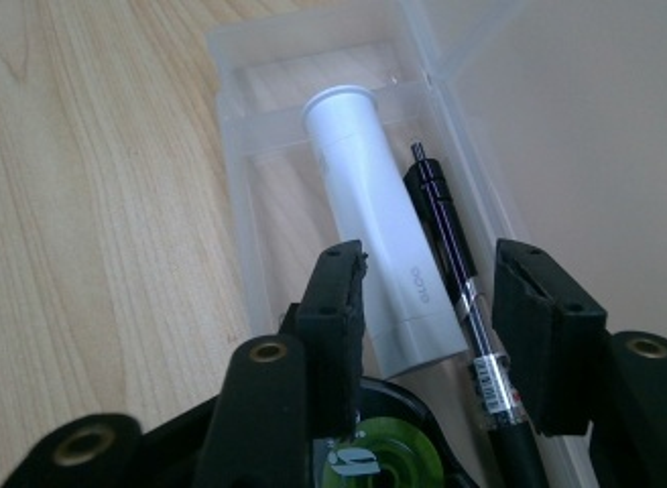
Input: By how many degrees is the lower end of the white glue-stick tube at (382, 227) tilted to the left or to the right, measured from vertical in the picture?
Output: 18 degrees to the right
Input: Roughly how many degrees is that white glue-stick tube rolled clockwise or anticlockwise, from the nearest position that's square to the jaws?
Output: 22 degrees anticlockwise
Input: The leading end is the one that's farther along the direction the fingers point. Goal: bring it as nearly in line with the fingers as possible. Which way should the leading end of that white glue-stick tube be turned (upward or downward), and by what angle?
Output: turn it 51 degrees downward
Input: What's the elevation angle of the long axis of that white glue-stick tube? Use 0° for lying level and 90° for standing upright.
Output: 0 degrees
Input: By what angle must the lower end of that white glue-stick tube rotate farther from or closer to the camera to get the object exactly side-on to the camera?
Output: turn it 25 degrees farther from the camera
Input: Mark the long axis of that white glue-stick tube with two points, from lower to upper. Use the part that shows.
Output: (427, 364) and (335, 87)
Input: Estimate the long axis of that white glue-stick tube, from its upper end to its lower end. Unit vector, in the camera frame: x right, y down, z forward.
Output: (0.25, 0.89, -0.38)
